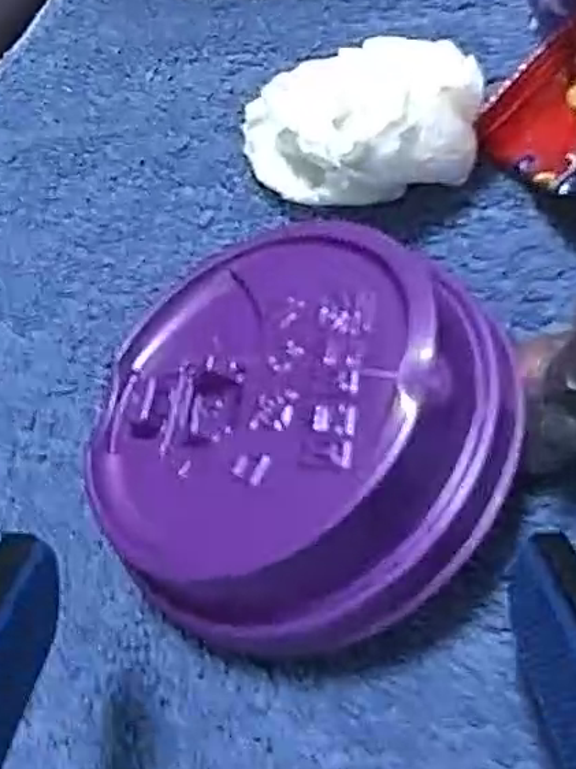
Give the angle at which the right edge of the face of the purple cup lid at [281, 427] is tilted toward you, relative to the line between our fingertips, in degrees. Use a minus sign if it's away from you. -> 30
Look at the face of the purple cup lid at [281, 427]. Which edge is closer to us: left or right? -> right
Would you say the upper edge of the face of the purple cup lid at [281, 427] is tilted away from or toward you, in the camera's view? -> away
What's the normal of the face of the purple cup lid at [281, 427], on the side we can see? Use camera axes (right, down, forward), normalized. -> (-0.49, -0.51, -0.71)
